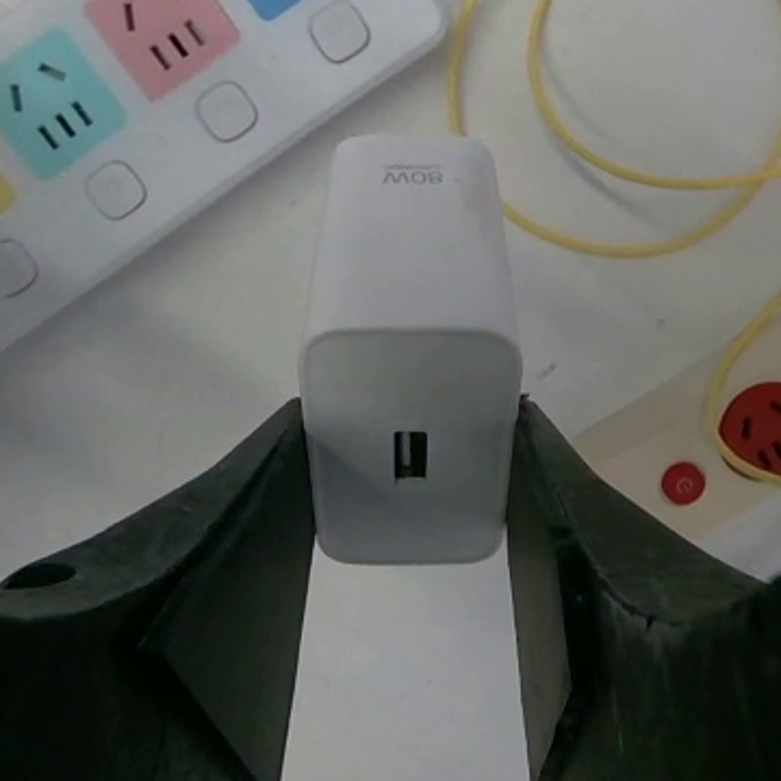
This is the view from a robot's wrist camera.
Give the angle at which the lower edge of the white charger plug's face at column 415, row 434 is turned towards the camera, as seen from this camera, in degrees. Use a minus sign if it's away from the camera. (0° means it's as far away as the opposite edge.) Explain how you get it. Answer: Normal (right, down, forward): [-0.01, 0.66, -0.75]
Result: -44
